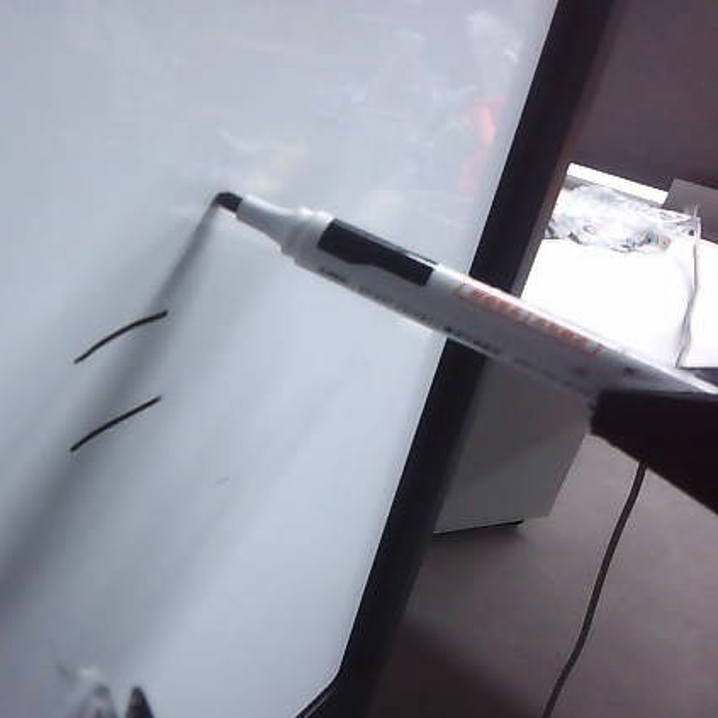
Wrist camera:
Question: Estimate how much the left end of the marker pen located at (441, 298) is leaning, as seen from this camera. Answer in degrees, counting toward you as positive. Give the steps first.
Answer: Ends: left (216, 197); right (703, 415)
Axis, right to left (right, down, forward): [-0.89, -0.45, 0.12]
Result: -4

